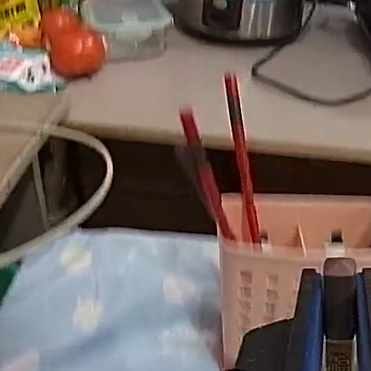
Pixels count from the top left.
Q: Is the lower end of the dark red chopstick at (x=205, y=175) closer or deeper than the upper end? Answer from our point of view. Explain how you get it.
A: Ends: lower (x=228, y=242); upper (x=183, y=108)
Axis, upper to lower (right, down, forward): x=0.28, y=0.76, z=0.58
Result: Deeper
